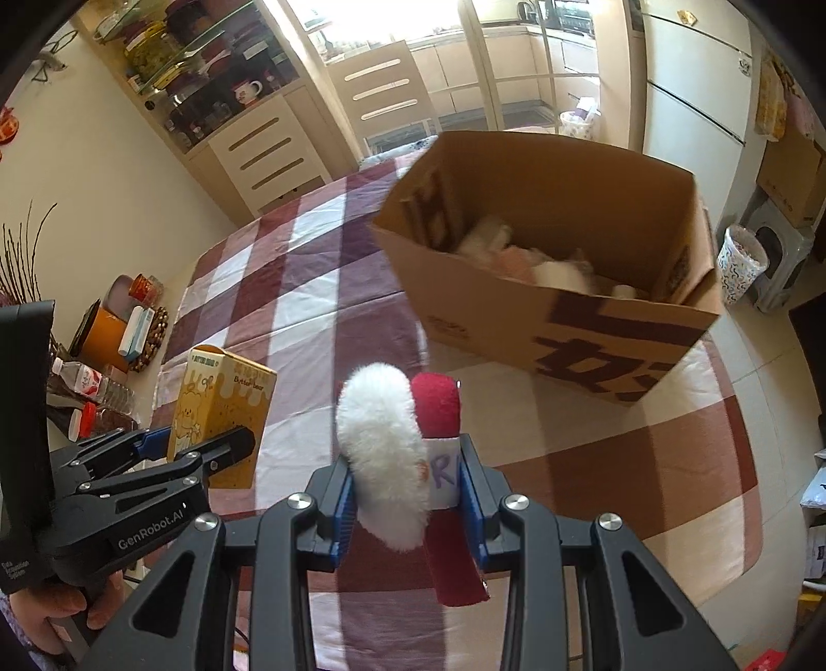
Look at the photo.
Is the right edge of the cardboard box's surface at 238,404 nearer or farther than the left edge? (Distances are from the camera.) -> Farther
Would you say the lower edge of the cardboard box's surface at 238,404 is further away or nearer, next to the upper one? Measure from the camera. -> Further away
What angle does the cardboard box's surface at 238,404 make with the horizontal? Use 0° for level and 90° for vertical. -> 82 degrees
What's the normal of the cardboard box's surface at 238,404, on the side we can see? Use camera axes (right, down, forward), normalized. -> (0.86, 0.08, -0.51)
